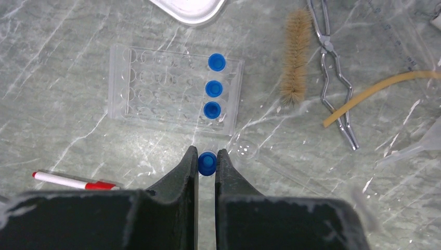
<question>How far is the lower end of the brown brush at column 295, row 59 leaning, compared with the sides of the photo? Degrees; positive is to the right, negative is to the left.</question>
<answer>-7</answer>
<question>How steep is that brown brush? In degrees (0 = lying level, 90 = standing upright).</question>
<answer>1°</answer>
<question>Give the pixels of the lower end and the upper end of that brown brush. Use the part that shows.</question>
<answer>column 290, row 104 and column 301, row 9</answer>
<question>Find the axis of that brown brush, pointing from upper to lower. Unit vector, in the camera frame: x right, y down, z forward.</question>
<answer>(-0.07, 0.98, 0.17)</answer>
